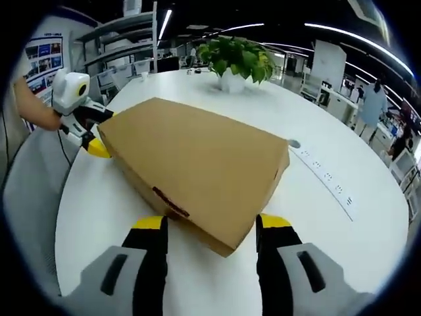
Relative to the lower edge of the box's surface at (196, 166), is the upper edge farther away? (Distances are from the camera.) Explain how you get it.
Normal (right, down, forward): x=0.01, y=-0.73, z=-0.68
Result: Yes.

